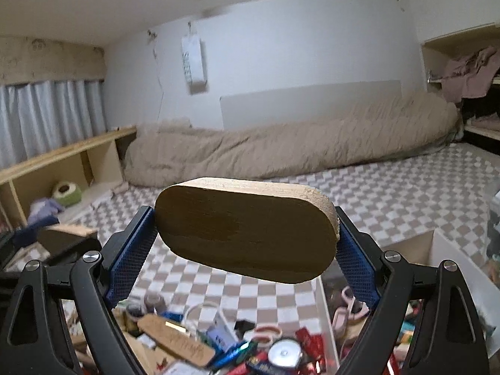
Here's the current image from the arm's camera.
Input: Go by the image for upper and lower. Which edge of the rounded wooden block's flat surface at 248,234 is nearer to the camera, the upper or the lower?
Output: The upper edge.
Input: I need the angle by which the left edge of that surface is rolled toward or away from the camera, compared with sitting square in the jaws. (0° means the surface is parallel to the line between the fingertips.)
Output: Away from the camera by 18°.
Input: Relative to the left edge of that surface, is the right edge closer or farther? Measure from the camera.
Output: Closer.
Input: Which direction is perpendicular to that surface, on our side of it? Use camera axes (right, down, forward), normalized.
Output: (-0.28, 0.34, -0.90)
